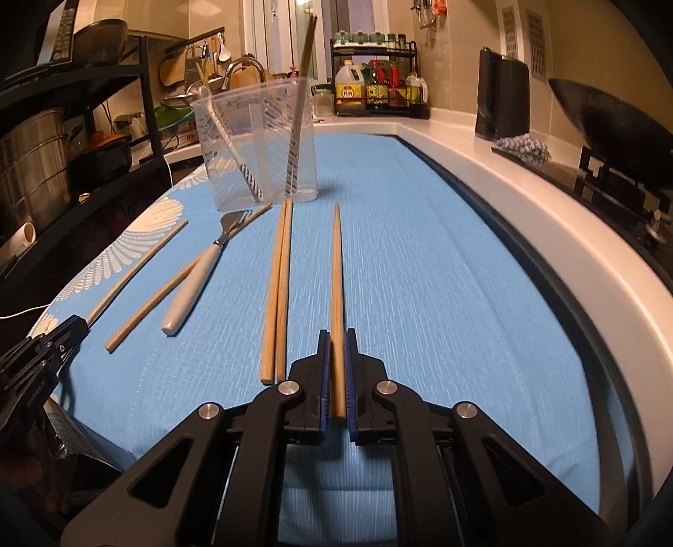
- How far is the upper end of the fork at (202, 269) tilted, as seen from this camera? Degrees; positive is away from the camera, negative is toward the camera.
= 49
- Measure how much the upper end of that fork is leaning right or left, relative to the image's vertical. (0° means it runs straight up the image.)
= 30 degrees right
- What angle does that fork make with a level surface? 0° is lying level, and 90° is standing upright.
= 0 degrees
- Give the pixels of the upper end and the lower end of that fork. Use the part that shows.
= (244, 205) and (167, 335)
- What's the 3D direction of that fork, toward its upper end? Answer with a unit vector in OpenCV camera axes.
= (-0.02, -0.62, 0.79)
